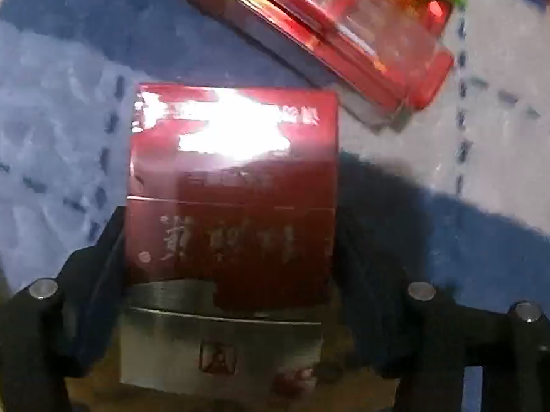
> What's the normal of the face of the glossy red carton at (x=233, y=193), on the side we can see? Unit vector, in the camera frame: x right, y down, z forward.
x=0.10, y=0.13, z=-0.99
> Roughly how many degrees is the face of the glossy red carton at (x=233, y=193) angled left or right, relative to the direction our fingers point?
left by 2 degrees
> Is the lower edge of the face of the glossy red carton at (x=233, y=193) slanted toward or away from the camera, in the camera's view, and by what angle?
away by 5 degrees
